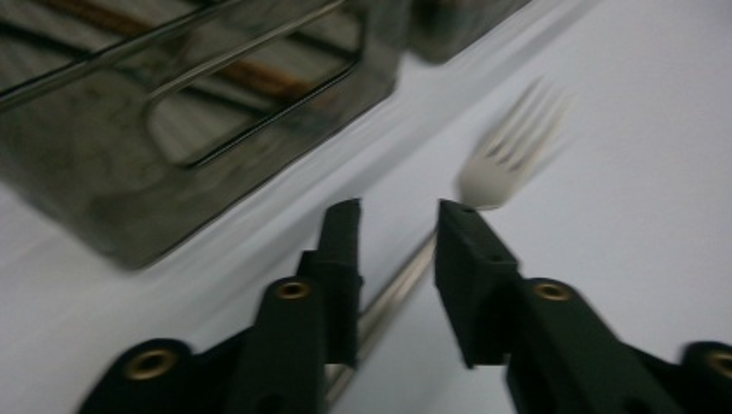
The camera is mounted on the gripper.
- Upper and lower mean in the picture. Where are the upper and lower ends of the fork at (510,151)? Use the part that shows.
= (555,89) and (470,206)
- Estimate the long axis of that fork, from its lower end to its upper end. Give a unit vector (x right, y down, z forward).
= x=0.61, y=-0.66, z=0.44
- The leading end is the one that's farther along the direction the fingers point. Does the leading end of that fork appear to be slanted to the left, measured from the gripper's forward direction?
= no
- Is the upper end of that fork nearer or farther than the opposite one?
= farther
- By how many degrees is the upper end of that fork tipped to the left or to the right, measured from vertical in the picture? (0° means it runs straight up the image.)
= 36 degrees right
